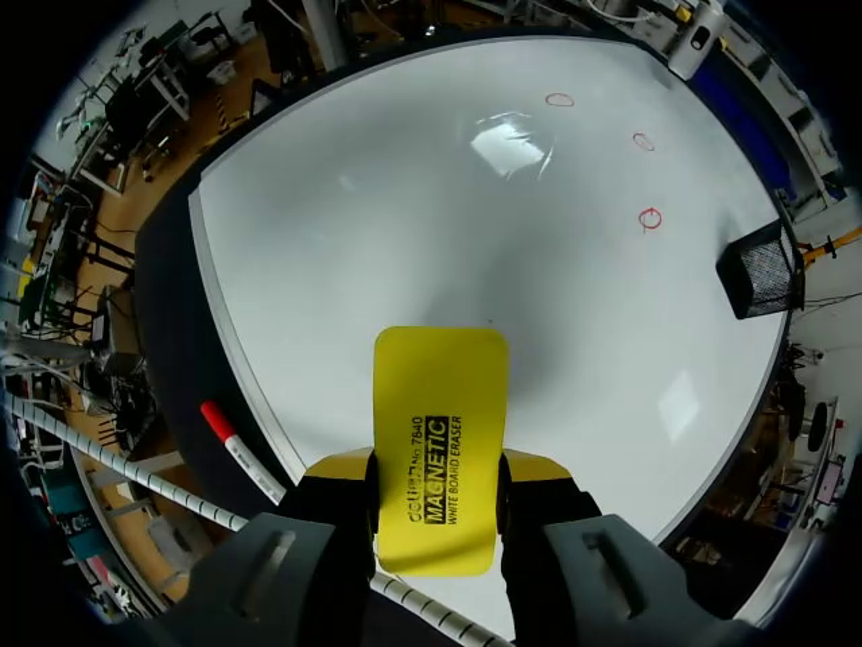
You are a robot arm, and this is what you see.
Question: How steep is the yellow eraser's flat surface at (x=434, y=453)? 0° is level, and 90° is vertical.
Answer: 1°.

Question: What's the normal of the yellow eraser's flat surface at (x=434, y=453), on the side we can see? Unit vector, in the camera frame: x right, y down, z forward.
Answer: x=-0.01, y=-0.15, z=-0.99

